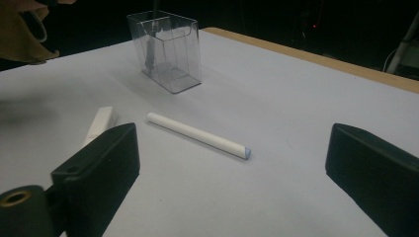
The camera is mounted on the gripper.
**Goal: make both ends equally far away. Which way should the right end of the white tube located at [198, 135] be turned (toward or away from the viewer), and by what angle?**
turn it 29° away from the viewer

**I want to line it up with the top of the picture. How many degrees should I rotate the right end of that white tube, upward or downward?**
turn it 20° up

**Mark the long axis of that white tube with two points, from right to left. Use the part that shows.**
[249, 154] and [146, 115]

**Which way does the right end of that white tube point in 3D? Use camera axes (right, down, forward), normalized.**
(0.86, 0.28, -0.44)

